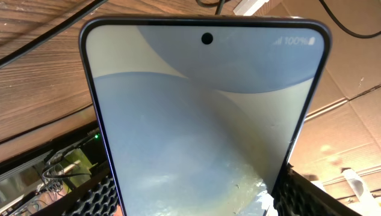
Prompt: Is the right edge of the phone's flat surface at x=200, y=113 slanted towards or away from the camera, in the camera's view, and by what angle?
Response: 3° away

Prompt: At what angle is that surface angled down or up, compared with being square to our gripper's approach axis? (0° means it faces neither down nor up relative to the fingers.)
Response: 3° down

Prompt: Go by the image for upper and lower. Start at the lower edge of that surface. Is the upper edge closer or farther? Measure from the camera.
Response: closer

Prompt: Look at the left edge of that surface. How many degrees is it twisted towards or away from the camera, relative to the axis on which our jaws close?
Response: 0°

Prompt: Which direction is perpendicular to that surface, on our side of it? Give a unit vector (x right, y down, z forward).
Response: (0.00, 0.48, -0.88)

